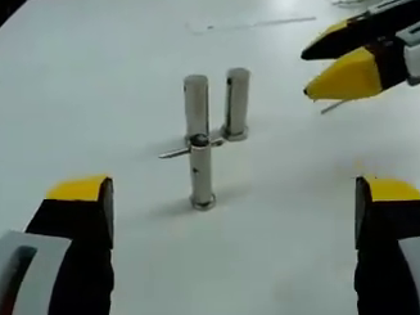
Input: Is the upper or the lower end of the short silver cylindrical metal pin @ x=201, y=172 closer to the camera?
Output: the upper end
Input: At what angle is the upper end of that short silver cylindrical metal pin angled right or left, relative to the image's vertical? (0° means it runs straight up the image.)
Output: left by 3 deg
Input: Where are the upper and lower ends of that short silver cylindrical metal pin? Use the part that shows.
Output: x=199, y=134 and x=203, y=210
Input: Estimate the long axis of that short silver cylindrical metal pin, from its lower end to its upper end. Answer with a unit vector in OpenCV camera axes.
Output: [-0.01, -0.69, -0.72]
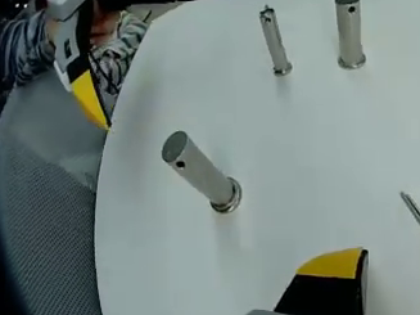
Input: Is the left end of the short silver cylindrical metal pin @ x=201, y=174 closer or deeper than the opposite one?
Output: closer
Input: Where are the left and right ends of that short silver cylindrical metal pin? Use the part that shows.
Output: x=167, y=140 and x=237, y=205
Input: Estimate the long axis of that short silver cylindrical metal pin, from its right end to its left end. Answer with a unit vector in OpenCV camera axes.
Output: [-0.51, -0.50, -0.70]
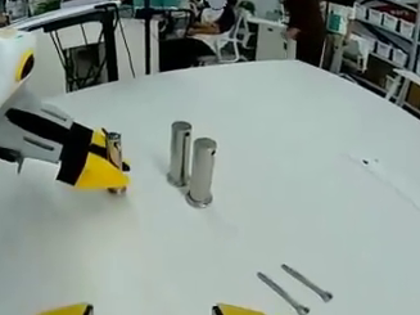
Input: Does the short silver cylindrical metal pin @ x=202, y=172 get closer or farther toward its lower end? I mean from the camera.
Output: farther
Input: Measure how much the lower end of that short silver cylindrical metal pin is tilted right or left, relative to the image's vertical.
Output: left by 7 deg
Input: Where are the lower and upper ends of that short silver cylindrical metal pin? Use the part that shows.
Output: x=197, y=207 and x=205, y=137
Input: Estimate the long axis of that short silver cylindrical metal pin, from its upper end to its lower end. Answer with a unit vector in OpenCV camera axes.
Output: [-0.11, 0.84, 0.53]
